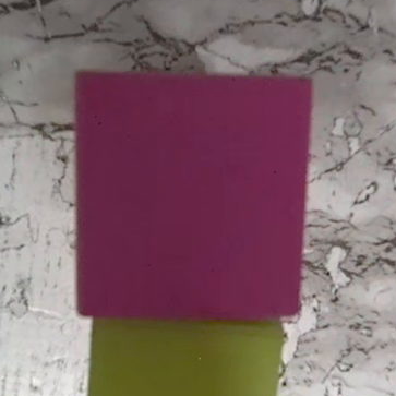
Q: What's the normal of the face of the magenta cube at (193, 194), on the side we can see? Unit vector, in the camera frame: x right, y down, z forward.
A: [0.10, 0.16, -0.98]
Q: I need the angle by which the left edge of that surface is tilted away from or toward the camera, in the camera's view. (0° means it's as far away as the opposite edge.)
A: 6 degrees toward
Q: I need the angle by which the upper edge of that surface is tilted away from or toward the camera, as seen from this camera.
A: 9 degrees toward
